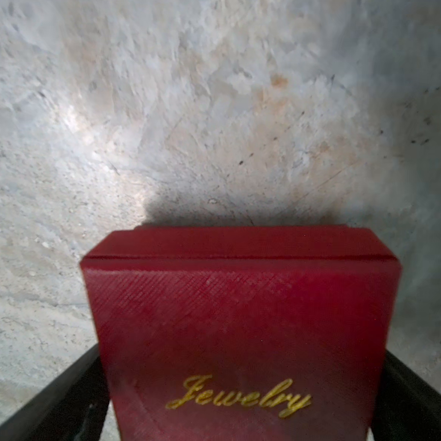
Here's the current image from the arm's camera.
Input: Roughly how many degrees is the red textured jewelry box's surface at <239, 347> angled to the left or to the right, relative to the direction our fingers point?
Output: to the left by 1°
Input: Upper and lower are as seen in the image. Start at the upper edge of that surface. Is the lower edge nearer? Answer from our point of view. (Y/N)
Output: N
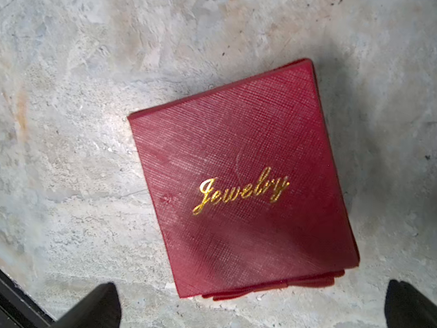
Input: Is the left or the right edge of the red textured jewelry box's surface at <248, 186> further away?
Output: the left edge
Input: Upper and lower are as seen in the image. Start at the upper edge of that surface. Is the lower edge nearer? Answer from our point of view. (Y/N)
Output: N
